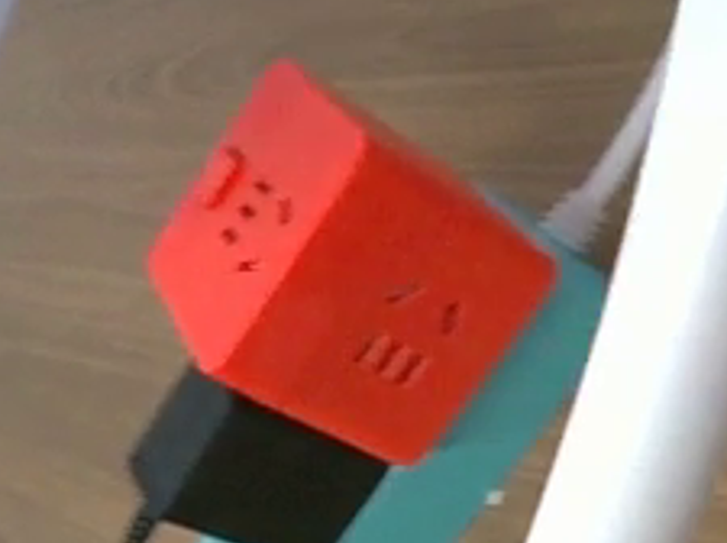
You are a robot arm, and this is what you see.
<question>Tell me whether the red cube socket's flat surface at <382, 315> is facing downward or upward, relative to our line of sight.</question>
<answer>Downward</answer>
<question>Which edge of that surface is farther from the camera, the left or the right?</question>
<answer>The right edge</answer>
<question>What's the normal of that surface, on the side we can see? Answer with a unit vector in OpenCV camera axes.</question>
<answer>(0.37, 0.42, -0.83)</answer>
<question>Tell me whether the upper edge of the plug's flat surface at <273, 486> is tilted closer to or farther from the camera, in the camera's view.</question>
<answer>Closer to the camera</answer>
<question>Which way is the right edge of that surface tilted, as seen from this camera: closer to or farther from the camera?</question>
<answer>Farther from the camera</answer>
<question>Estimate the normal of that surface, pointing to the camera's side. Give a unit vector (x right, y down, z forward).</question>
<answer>(0.38, 0.44, -0.81)</answer>
